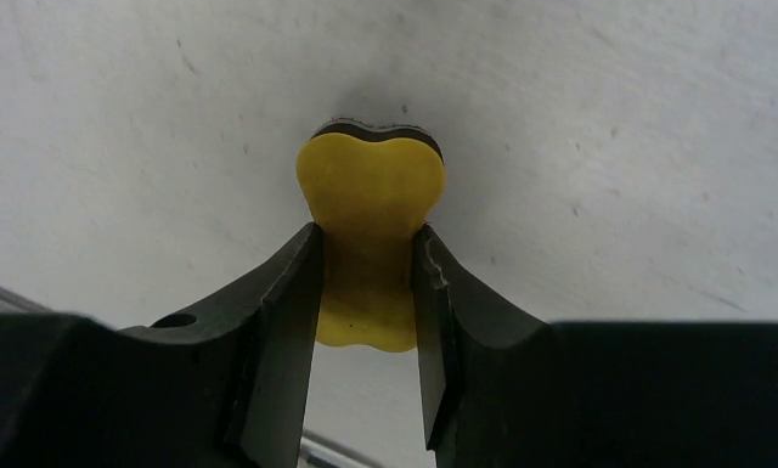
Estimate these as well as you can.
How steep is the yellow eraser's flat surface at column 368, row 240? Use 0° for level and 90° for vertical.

11°

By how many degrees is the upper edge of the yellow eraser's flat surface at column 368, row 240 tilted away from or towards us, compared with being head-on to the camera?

32° towards

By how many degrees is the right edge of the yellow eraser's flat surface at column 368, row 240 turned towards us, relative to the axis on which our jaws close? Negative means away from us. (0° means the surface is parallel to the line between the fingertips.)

1

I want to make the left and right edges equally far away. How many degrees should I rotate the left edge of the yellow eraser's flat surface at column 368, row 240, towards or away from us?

turn it 4° towards us

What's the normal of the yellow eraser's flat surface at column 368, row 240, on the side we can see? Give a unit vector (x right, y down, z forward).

x=-0.03, y=0.51, z=-0.86

